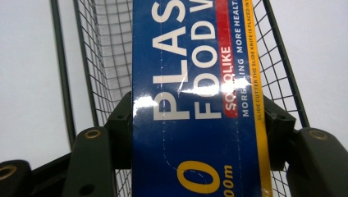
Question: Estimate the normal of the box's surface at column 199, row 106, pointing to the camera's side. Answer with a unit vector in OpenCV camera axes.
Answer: x=-0.08, y=-0.15, z=-0.99

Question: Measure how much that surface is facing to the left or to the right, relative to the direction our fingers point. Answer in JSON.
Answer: {"direction": "left", "degrees": 5}

